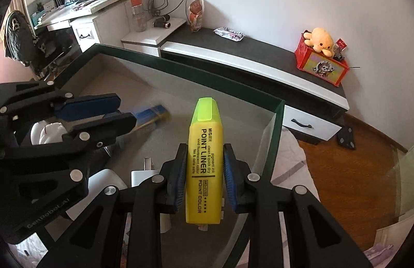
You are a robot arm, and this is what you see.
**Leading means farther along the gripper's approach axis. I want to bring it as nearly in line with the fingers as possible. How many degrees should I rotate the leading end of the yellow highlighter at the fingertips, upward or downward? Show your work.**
Ends: upper (207, 97); lower (202, 225)
Axis, lower to upper (right, down, forward): [0.03, -0.86, 0.51]
Fingers: [-0.02, -0.40, 0.91]
Result: Turn it down by 35 deg.

